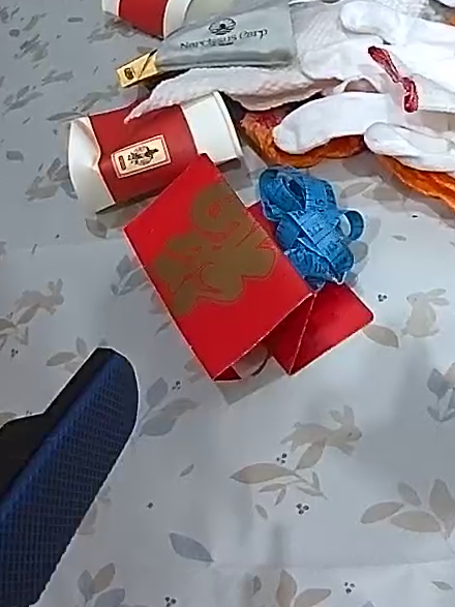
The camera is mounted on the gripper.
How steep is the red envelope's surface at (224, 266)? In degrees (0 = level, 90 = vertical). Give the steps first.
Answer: Normal (right, down, forward): (-0.56, -0.23, -0.79)
Up: (-0.29, -0.50, -0.82)
Result: 22 degrees
